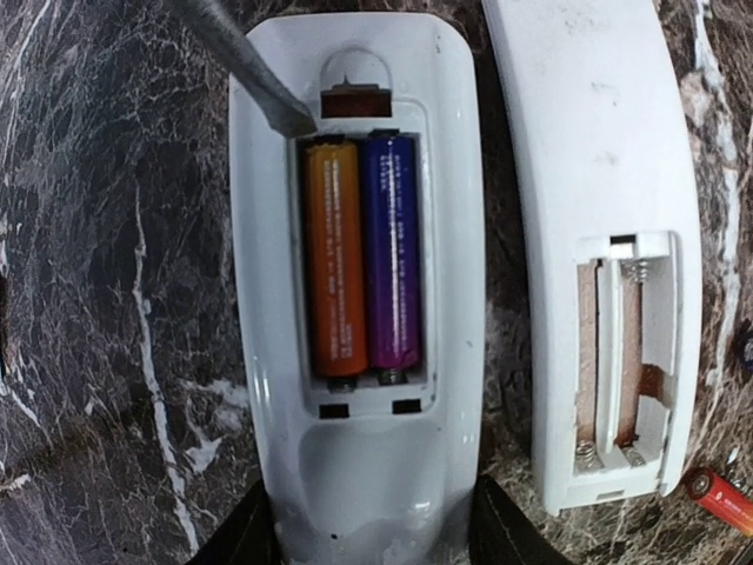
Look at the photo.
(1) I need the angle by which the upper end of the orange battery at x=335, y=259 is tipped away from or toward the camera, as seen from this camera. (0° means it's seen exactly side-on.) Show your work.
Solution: Ends: upper x=331, y=142; lower x=341, y=376
Axis, lower to upper (right, down, forward): [-0.04, -1.00, -0.08]
Result: 1 degree toward the camera
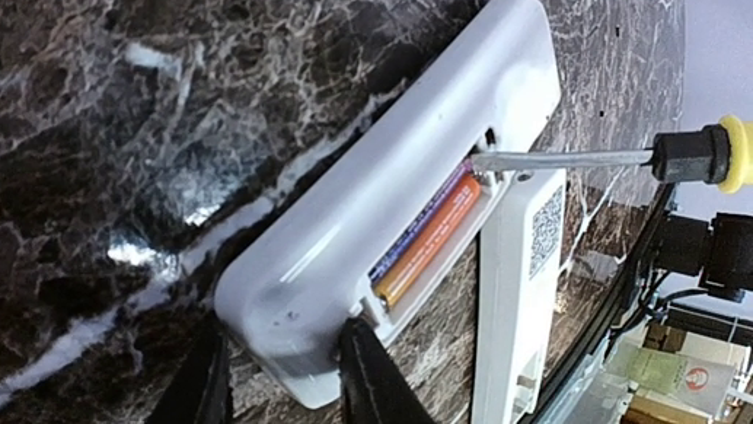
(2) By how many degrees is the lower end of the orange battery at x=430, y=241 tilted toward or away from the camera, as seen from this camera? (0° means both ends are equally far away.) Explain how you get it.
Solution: Ends: lower x=379, y=301; upper x=478, y=179
Axis, upper to lower (right, down, forward): [-0.60, 0.65, -0.46]
Result: 29 degrees toward the camera
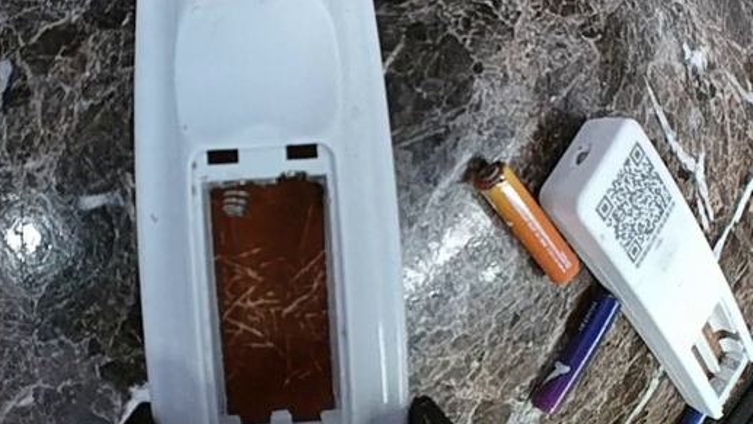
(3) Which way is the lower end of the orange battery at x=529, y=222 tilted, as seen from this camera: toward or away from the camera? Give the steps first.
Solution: Ends: lower x=571, y=279; upper x=485, y=167
Axis, upper to lower (right, down, forward): [0.66, 0.67, 0.34]
Result: Away from the camera
